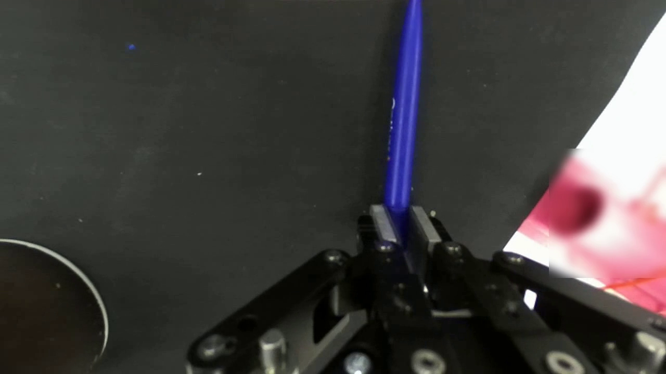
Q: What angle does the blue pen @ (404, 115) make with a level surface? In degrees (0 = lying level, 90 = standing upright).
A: 3°
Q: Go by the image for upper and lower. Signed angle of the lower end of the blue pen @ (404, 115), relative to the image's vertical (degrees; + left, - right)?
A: 5
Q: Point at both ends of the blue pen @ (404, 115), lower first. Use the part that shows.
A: (395, 218) and (415, 0)
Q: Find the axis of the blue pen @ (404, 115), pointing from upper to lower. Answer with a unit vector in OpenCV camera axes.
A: [-0.05, 0.98, 0.19]
